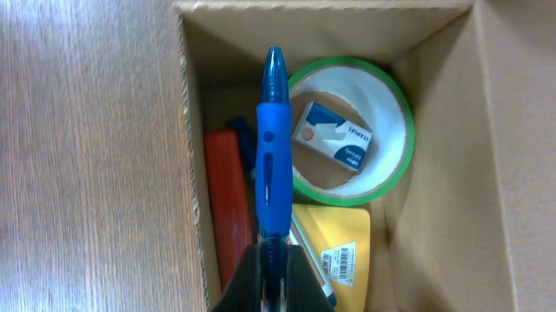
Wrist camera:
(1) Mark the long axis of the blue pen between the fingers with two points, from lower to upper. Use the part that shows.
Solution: (273, 310) and (276, 47)
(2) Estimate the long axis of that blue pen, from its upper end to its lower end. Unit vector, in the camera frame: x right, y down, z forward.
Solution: [-0.01, 1.00, 0.01]
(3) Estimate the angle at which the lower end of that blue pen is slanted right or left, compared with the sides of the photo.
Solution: 1° left.
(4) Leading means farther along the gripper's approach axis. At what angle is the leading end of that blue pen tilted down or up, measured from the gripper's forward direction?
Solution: 66° up.
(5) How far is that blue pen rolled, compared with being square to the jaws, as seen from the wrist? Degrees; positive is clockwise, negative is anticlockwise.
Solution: 0
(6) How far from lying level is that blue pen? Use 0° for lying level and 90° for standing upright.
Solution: 4°.
